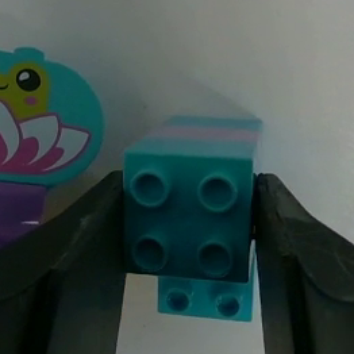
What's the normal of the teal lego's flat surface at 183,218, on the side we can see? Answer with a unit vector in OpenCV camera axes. (-0.22, 0.27, -0.94)
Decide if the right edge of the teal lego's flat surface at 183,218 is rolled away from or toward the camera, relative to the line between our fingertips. toward the camera
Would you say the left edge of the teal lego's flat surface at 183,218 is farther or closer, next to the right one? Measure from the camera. farther
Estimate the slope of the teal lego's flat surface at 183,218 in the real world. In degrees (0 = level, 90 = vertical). 3 degrees
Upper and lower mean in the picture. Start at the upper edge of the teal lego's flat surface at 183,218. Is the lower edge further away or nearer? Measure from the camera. further away
